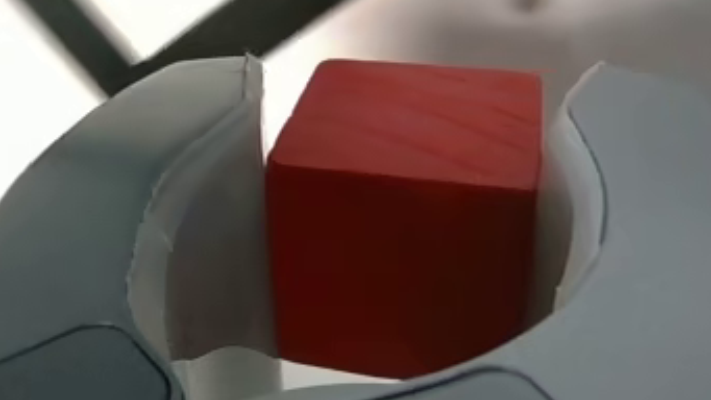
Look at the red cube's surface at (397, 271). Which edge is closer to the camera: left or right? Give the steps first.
Normal (right, down, forward): x=-0.19, y=0.46, z=-0.87
Result: the right edge
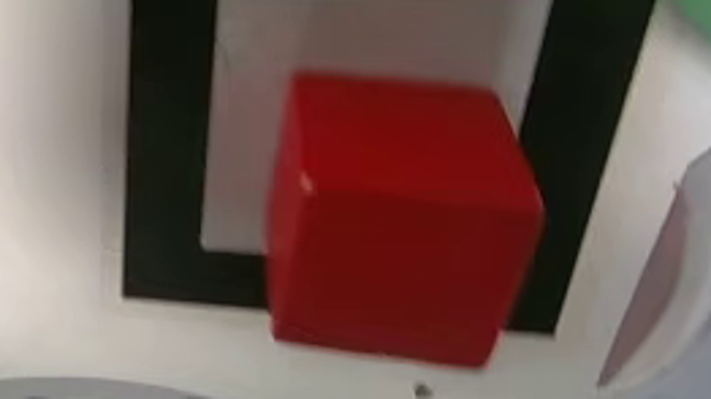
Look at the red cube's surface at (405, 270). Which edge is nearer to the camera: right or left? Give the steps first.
Normal (right, down, forward): x=0.09, y=0.60, z=-0.80
Result: the left edge
